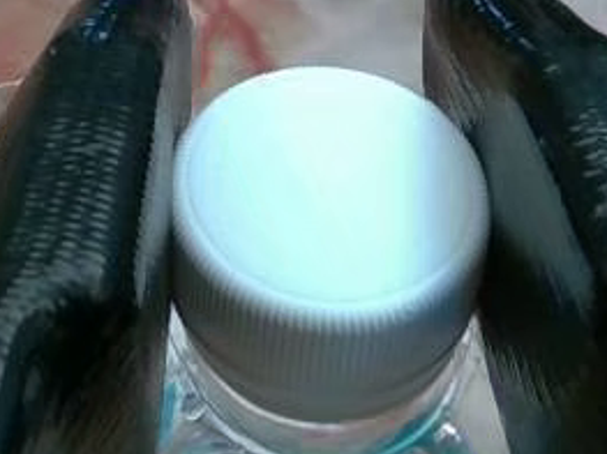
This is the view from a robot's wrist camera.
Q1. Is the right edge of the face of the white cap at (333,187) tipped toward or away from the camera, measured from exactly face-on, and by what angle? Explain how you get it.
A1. Normal (right, down, forward): x=0.04, y=-0.61, z=-0.79
Result: Away by 5 degrees.

